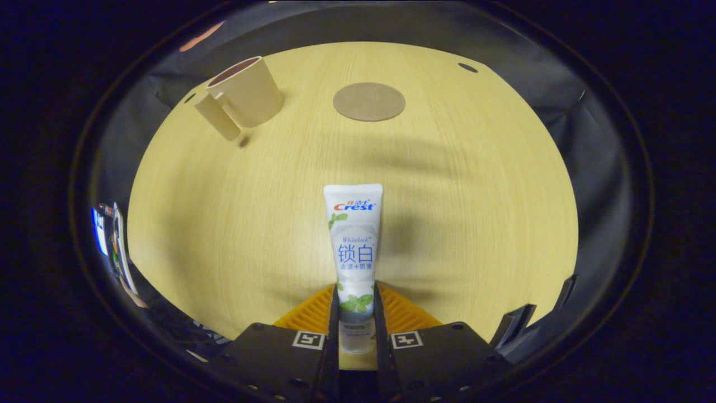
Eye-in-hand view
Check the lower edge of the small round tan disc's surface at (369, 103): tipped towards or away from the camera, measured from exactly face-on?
Towards the camera
